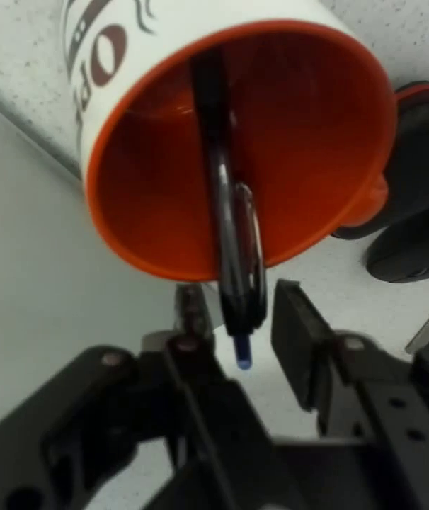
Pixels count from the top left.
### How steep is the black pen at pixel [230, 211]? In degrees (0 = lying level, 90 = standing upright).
47 degrees

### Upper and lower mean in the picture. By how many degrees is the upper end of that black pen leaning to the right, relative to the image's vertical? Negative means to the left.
-9

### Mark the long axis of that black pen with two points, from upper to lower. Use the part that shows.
[204, 50] and [256, 368]

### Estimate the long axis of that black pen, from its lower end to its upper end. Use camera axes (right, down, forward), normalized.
(-0.16, -0.99, -0.04)

